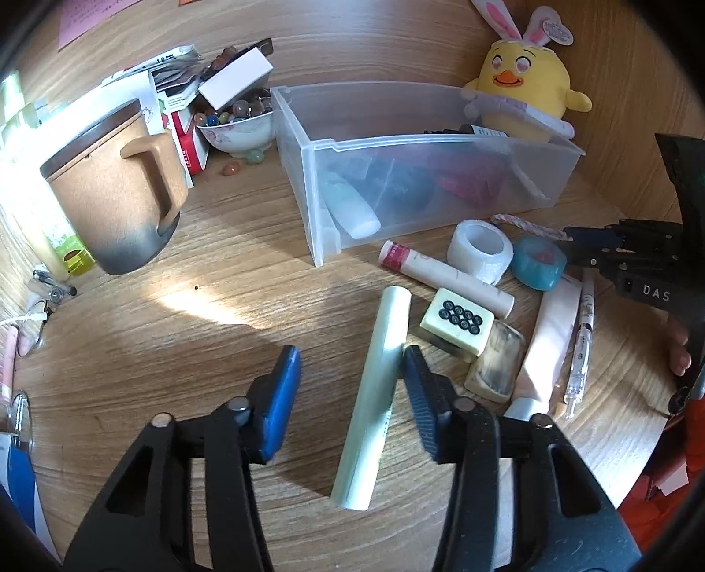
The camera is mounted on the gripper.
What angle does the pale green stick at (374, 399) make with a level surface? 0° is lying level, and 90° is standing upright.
0 degrees
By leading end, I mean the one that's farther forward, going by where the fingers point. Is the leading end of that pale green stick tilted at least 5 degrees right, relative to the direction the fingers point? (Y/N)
Y
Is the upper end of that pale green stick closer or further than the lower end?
further
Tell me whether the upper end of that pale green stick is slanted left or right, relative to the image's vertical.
right
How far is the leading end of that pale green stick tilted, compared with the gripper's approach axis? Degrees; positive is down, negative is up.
-38
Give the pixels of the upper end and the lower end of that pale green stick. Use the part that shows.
(398, 286) and (346, 509)
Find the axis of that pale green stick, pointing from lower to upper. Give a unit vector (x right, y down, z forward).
x=0.24, y=-0.77, z=0.59
